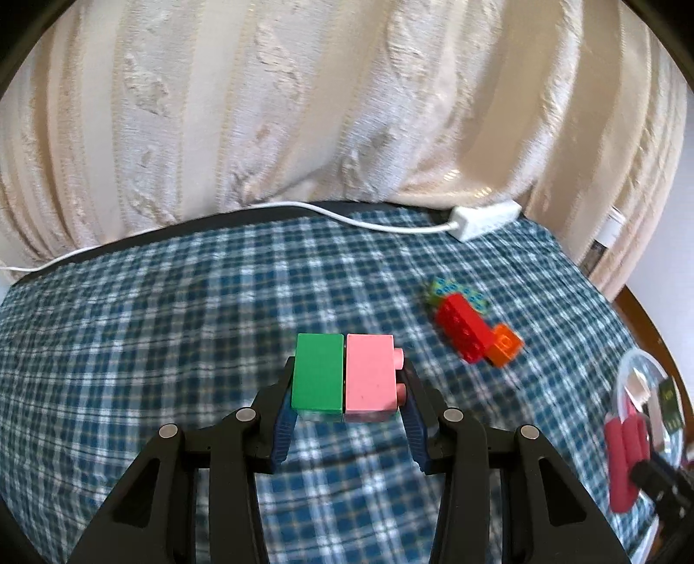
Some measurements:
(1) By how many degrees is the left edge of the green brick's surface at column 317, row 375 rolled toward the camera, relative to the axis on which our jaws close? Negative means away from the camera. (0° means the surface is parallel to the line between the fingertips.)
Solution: -1
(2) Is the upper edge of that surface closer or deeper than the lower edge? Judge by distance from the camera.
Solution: Deeper.
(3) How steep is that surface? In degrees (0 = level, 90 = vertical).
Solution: 8 degrees.
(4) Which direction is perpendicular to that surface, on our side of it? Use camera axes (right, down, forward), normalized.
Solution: [-0.01, -0.64, -0.77]
